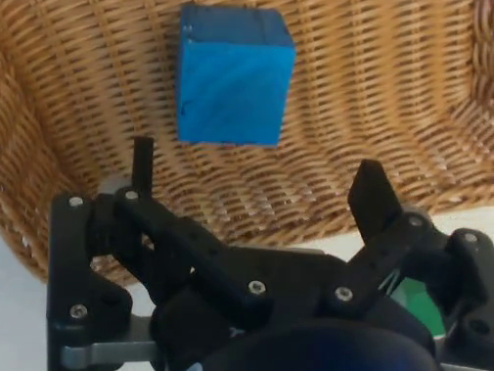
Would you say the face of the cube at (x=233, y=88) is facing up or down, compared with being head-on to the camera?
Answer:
down
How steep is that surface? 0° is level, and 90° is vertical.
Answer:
2°
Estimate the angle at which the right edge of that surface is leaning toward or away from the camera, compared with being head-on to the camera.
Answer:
6° away
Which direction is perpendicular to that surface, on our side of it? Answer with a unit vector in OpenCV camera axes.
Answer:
(0.11, 0.57, -0.82)
